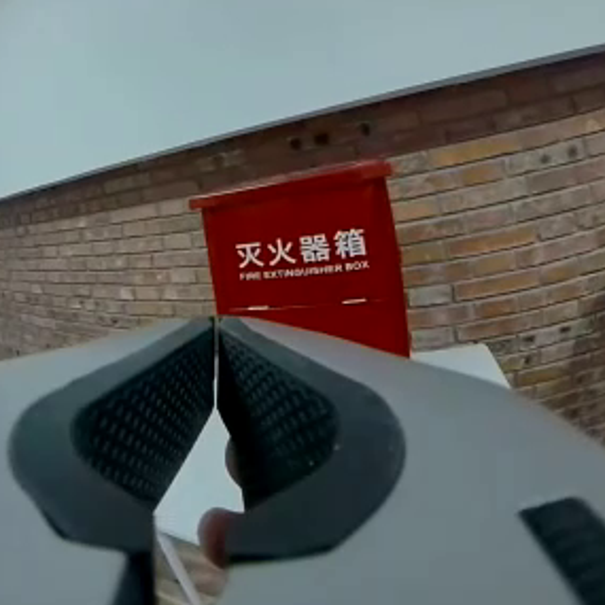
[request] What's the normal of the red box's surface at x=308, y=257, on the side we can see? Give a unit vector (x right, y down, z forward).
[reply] x=-0.17, y=0.40, z=-0.90
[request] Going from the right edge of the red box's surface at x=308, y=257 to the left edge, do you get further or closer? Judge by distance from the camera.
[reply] further
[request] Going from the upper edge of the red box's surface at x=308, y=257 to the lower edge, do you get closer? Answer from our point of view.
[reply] no
